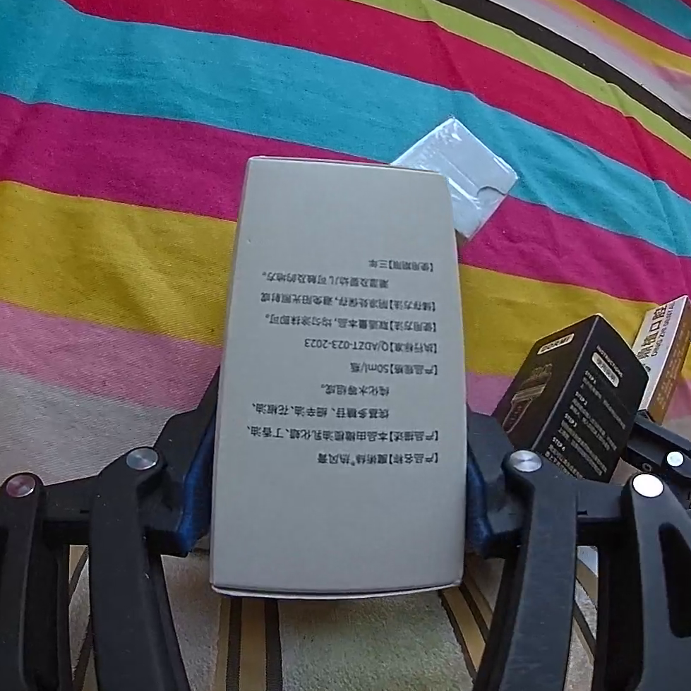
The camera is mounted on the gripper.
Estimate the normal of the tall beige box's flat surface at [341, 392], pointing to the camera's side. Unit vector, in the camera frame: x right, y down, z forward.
[0.14, -0.18, -0.97]
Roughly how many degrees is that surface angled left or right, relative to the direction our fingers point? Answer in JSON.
{"direction": "right", "degrees": 7}
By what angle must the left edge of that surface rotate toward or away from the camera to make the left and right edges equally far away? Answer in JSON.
{"turn": "away", "degrees": 8}
